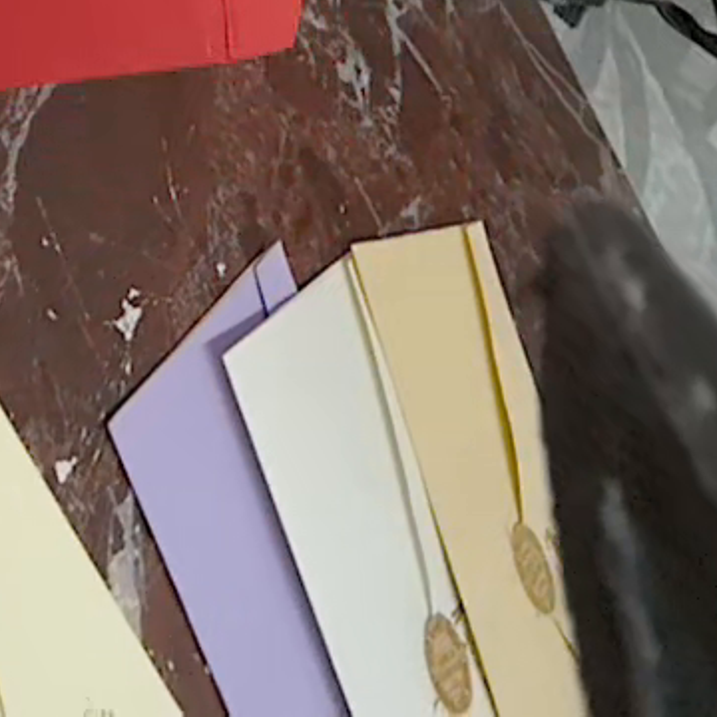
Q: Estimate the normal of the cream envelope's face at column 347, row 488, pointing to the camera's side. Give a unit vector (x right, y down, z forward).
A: x=0.79, y=-0.27, z=-0.55
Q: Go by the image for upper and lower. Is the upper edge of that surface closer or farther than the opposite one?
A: farther
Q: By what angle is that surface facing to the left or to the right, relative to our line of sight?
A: right by 54°
